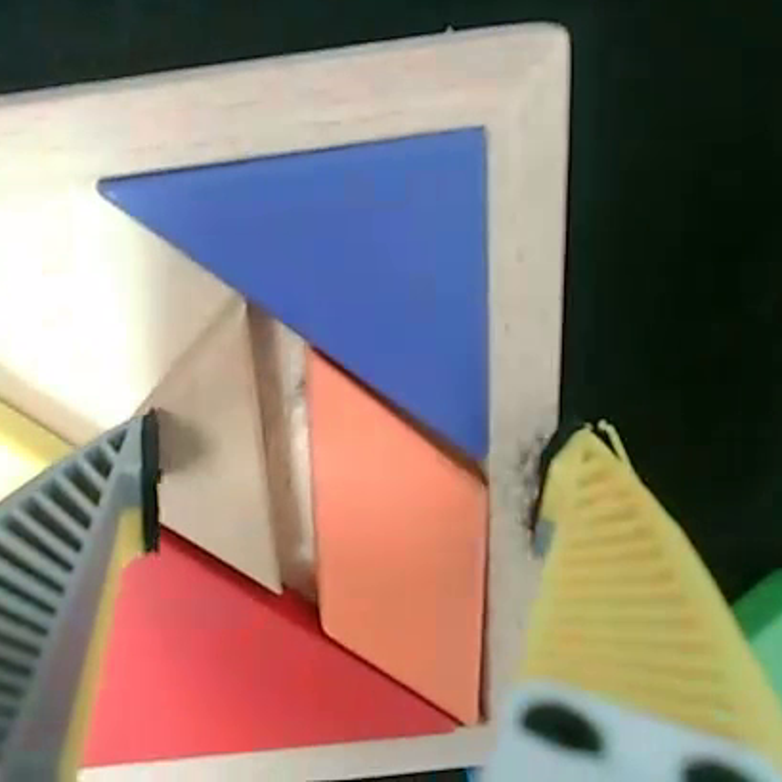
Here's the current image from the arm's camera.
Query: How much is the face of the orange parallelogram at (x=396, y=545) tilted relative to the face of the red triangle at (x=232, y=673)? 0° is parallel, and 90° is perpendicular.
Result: 1°.
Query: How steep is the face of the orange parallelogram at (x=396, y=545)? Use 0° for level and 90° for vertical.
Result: 1°.
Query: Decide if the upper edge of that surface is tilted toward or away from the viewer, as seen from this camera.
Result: Toward.
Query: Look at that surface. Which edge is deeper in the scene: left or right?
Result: Right.
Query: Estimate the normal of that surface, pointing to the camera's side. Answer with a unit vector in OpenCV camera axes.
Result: x=0.21, y=0.47, z=-0.86
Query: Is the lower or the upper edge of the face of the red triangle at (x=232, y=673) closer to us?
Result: Upper.
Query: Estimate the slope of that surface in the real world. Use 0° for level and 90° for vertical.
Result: 1°.
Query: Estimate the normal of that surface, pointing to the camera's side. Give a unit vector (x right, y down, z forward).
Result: x=0.19, y=0.47, z=-0.86
